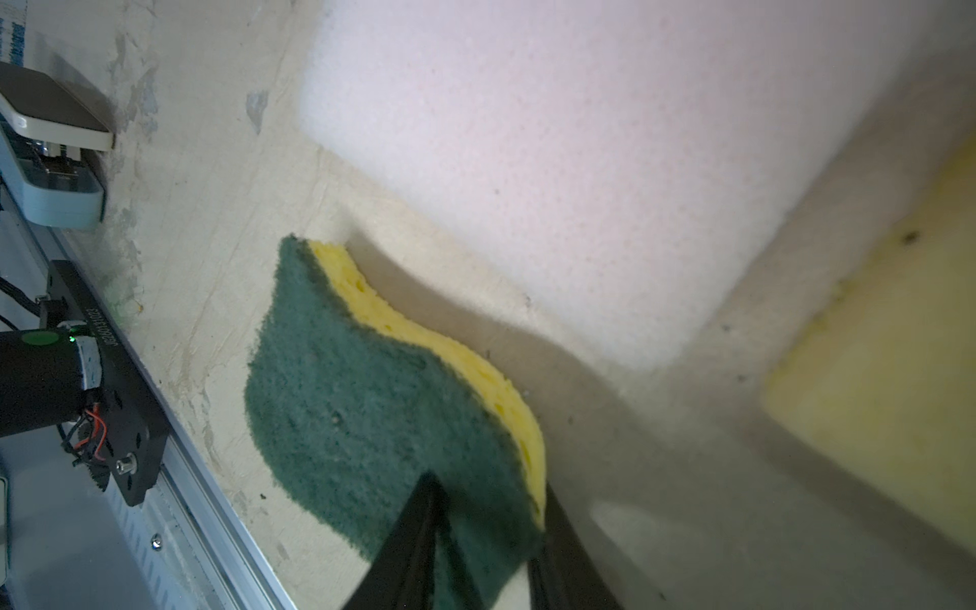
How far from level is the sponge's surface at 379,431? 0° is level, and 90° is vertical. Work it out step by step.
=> Normal (right, down, forward): x=-0.45, y=0.06, z=-0.89
Up: x=-0.45, y=0.07, z=-0.89
Result: 1 degree
